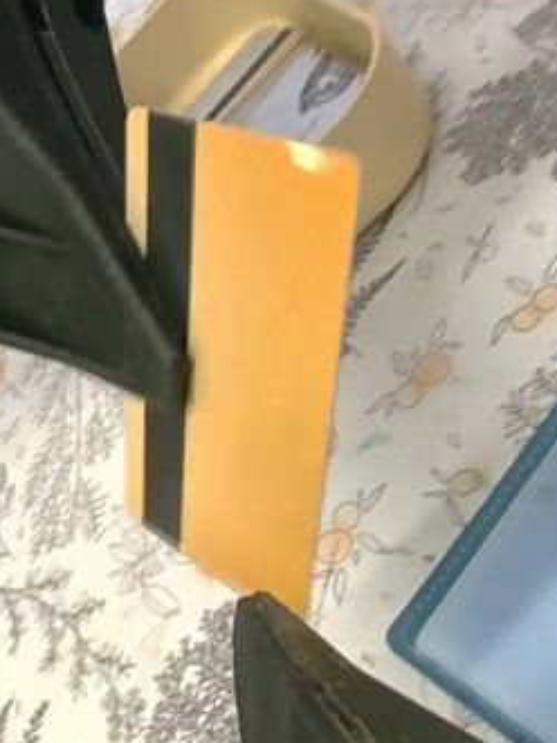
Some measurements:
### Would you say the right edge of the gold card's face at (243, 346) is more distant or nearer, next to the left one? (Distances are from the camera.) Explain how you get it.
Normal (right, down, forward): x=-0.66, y=0.23, z=-0.72
Result: nearer

